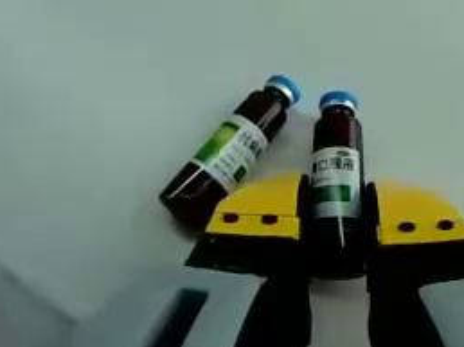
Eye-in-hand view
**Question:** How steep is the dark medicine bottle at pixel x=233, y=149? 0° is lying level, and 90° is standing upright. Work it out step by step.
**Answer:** Ends: upper x=291, y=81; lower x=174, y=217
Axis, lower to upper (right, down, forward): [0.61, -0.75, 0.26]
Up: [-0.13, -0.41, -0.91]
Result: 1 degree

